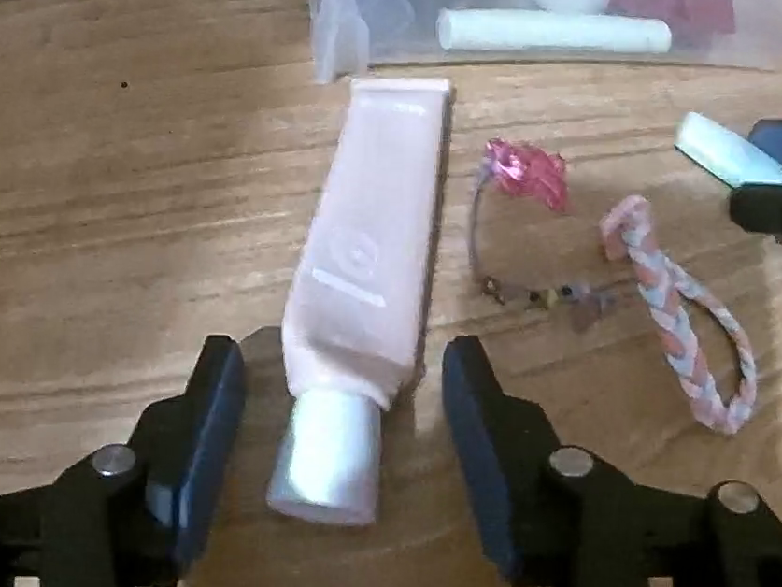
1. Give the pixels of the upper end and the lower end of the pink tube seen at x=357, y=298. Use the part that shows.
x=399, y=70 and x=313, y=523
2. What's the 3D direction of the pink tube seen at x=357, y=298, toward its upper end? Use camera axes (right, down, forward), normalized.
[0.11, -0.79, 0.60]
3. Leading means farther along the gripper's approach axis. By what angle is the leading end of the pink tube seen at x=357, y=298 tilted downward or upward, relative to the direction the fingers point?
Up by 29°
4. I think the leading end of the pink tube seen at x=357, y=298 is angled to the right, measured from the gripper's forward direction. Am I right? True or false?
True
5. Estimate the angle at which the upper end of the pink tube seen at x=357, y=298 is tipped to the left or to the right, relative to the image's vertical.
Right by 11°
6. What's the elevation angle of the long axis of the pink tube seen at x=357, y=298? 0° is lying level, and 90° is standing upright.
5°
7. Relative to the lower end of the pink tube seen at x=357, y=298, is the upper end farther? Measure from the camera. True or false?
True
